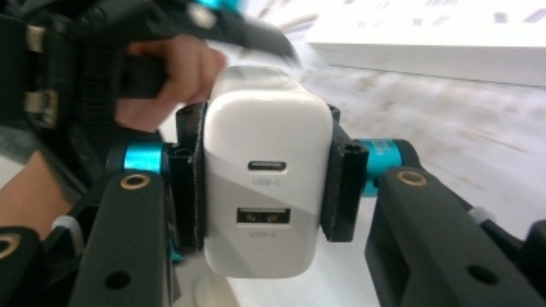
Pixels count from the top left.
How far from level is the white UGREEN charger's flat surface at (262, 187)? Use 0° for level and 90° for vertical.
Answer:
71°.
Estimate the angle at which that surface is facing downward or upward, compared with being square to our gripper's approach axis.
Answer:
Down by 1°.
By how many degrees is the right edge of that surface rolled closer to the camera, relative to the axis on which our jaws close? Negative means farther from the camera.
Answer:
1
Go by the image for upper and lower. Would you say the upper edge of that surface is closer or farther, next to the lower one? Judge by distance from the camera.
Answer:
Closer.
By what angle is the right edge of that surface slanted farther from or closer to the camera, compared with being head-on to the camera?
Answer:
Farther by 5°.
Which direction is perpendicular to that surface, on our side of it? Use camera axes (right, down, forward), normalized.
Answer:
[0.12, 0.35, -0.93]
